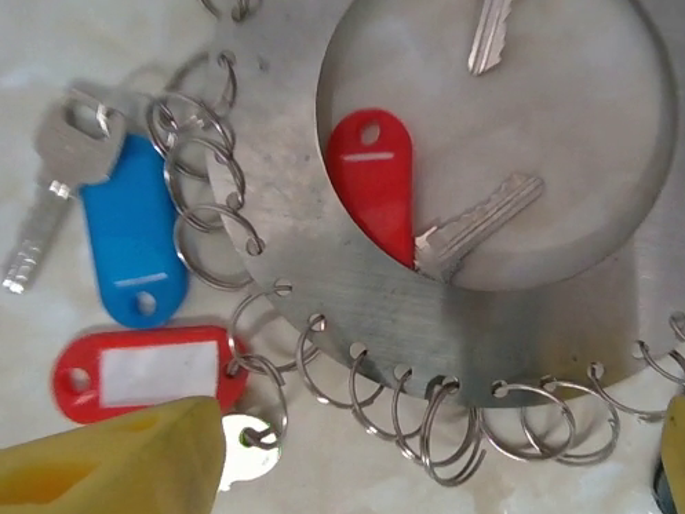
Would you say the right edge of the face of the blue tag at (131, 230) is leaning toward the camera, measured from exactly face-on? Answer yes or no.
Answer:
Yes
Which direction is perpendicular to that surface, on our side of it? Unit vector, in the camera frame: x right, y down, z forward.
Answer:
(-0.20, 0.02, -0.98)
